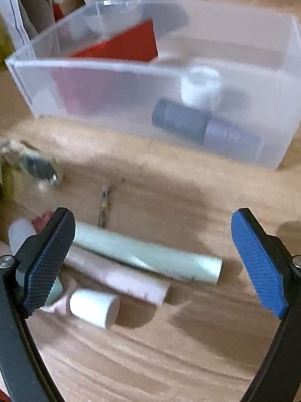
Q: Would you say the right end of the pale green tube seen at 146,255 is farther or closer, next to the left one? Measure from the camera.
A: Closer.
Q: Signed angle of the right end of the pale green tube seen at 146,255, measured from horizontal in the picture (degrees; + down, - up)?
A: 17
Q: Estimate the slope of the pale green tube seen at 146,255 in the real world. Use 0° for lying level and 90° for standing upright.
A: 0°.
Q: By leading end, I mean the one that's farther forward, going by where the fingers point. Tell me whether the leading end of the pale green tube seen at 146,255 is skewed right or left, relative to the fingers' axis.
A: Left.
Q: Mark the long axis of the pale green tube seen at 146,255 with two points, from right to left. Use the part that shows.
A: 219,274 and 74,229
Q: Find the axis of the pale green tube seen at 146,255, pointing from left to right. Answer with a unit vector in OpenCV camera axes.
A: x=0.93, y=0.24, z=-0.27
